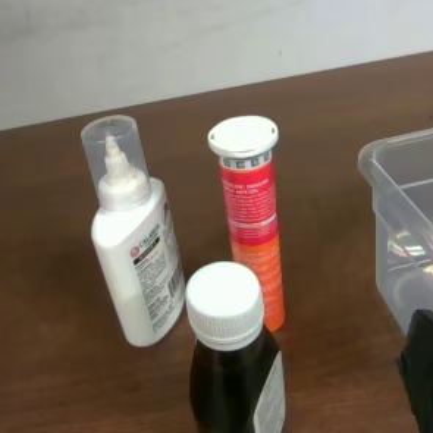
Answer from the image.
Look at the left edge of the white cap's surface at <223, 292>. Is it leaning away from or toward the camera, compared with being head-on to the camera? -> Away.
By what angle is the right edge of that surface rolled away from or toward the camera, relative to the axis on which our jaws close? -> 11 degrees toward.
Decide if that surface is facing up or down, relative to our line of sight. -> Up.
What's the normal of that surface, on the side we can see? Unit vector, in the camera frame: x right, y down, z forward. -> (-0.13, -0.75, -0.65)
